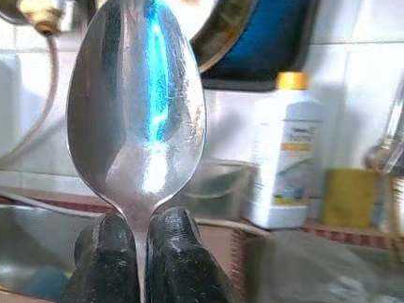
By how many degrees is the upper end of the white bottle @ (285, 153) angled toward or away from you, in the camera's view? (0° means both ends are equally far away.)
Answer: 5° toward me
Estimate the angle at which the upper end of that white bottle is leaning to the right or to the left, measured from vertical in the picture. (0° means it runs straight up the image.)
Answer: 7° to the right
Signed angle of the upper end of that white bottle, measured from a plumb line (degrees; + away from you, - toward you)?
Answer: 1
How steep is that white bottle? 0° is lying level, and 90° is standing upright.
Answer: 89°
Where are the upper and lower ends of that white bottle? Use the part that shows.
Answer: (295, 72) and (275, 229)
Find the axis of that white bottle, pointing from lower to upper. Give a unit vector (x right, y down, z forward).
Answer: x=0.06, y=-0.99, z=-0.08
